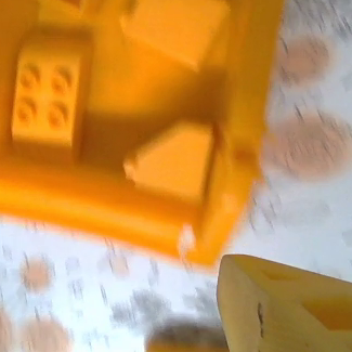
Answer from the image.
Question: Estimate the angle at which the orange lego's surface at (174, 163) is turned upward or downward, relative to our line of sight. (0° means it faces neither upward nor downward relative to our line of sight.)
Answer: downward by 6 deg

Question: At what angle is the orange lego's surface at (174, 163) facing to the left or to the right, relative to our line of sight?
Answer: to the left by 7 deg

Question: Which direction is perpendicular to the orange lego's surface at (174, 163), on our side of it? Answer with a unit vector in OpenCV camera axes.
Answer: (-0.11, 0.14, -0.98)

